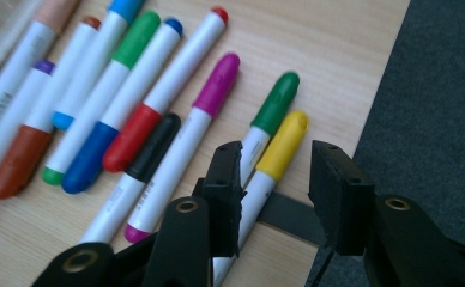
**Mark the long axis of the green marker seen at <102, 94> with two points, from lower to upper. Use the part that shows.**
<47, 183> and <154, 12>

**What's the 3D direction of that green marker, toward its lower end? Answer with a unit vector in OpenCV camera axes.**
[-0.43, 0.89, -0.17]

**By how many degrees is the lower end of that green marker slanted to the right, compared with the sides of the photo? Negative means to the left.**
-32

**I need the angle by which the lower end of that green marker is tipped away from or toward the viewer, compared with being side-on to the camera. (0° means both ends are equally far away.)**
Toward the viewer by 7 deg

